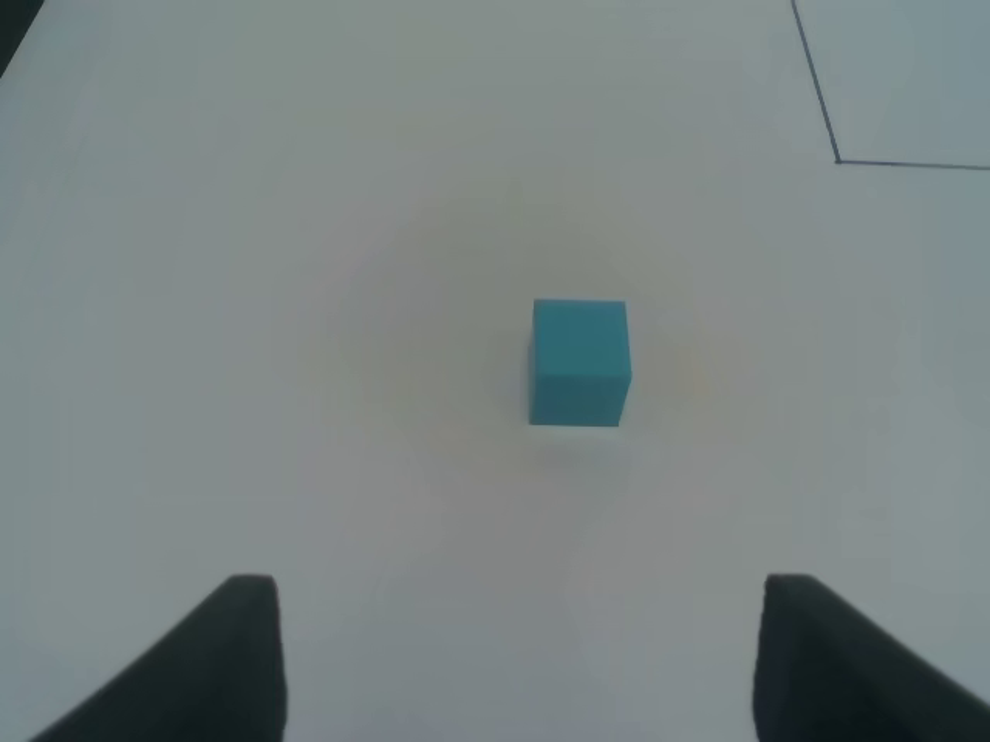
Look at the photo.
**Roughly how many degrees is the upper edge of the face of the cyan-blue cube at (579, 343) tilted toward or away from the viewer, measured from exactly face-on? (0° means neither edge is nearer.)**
37 degrees away

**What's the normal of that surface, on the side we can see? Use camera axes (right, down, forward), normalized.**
x=0.00, y=-0.58, z=-0.82

